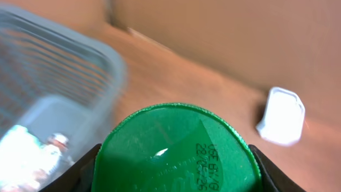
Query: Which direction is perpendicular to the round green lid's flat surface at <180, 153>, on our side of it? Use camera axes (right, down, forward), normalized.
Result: [-0.03, -0.38, -0.93]
